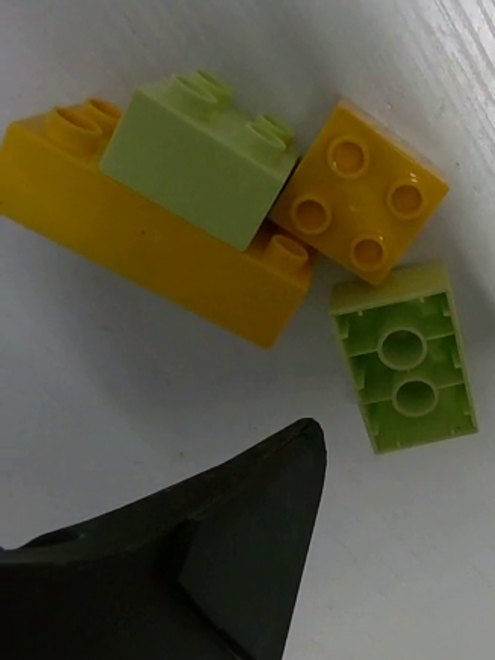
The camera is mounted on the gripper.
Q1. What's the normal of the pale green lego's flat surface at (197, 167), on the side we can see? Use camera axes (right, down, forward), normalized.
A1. x=-0.07, y=0.46, z=-0.89

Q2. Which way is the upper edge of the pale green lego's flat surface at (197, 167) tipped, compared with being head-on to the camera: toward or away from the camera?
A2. toward the camera

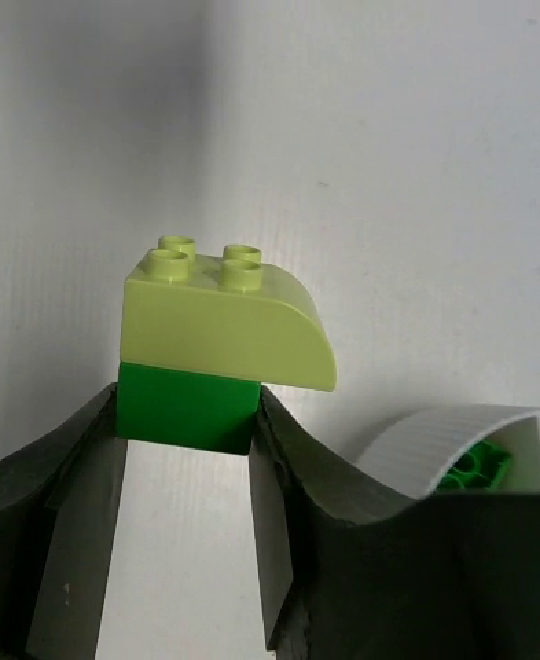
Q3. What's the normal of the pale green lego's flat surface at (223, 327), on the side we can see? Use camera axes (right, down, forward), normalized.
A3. x=0.03, y=0.31, z=-0.95

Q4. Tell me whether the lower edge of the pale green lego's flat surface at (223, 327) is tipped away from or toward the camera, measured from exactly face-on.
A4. away from the camera

